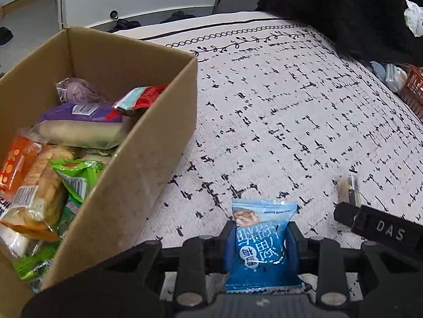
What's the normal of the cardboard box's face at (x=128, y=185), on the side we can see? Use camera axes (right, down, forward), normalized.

(0.93, 0.33, -0.17)

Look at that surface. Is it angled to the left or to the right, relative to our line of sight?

Right

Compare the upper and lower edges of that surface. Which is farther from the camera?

Lower

